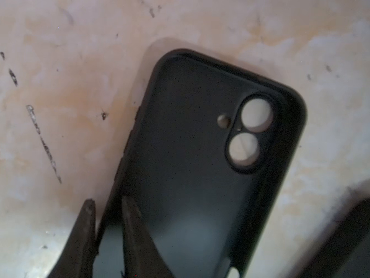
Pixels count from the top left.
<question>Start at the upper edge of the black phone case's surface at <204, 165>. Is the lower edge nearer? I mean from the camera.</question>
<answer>No</answer>
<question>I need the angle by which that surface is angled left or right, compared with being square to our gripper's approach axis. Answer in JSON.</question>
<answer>{"direction": "left", "degrees": 1}</answer>
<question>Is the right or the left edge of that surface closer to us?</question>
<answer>Left</answer>
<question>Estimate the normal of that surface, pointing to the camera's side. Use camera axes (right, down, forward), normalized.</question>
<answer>(0.37, 0.18, -0.91)</answer>
